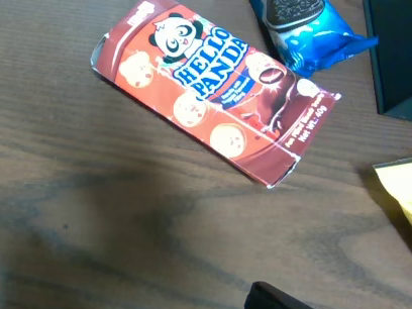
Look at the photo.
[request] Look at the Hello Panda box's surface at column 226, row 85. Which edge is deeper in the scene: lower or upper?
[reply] upper
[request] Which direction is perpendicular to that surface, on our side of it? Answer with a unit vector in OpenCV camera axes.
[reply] [0.29, -0.33, -0.90]
